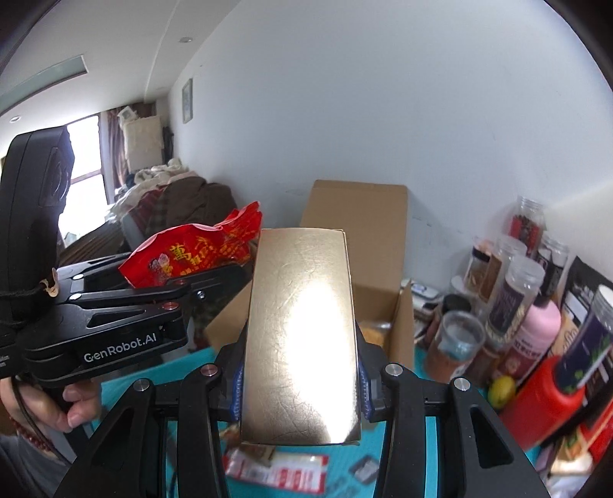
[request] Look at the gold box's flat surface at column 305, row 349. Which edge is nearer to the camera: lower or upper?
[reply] Lower.
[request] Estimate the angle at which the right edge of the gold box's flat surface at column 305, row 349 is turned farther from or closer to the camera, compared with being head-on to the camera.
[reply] 1° farther.
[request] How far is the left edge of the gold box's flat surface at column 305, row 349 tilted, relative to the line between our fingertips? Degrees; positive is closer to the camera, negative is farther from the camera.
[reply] 1
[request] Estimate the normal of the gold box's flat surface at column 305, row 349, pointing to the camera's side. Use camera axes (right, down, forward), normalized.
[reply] (0.03, -0.62, -0.79)
